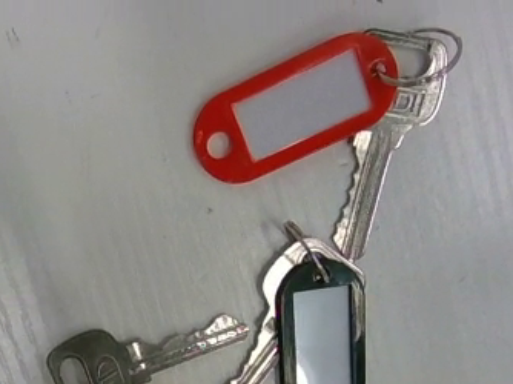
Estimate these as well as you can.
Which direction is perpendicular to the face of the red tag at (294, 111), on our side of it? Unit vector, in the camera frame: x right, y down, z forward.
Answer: [0.18, -0.01, -0.98]
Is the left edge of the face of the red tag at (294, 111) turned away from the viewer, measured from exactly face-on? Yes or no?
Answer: no
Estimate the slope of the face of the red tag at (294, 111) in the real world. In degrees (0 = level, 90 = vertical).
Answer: 3°
